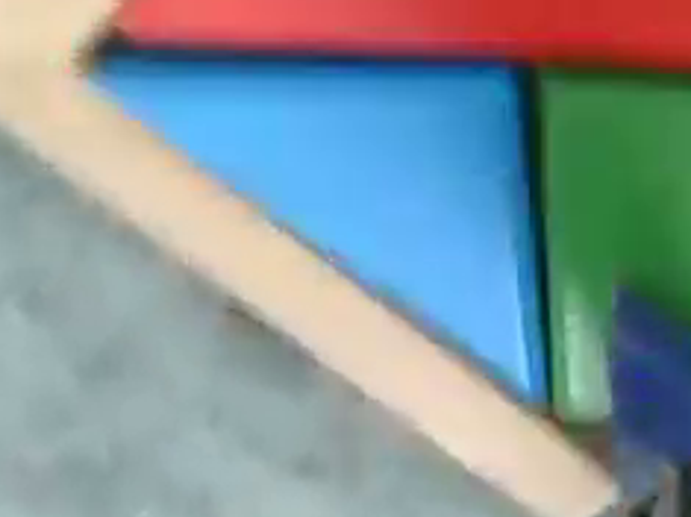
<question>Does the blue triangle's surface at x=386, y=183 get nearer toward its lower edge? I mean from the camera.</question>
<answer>No</answer>
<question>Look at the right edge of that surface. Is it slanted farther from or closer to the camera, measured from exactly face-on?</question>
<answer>Closer</answer>
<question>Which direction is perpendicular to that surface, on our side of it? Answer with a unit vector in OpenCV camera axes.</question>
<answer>[-0.27, 0.57, -0.78]</answer>
